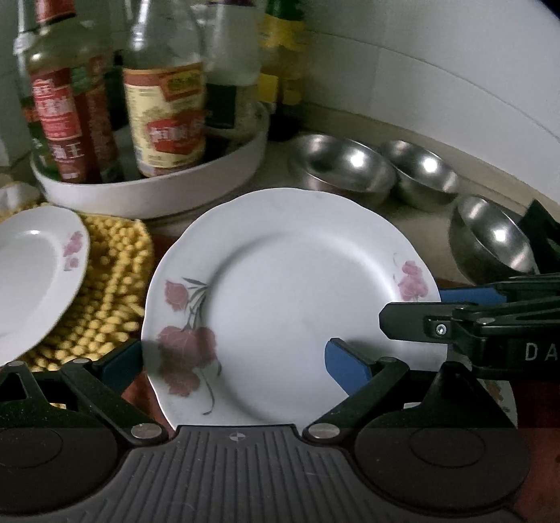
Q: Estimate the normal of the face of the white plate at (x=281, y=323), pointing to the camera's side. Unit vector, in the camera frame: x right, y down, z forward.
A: (0.11, -0.43, -0.90)
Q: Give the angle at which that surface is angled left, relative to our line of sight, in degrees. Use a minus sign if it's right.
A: -7
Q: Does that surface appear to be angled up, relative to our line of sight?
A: yes
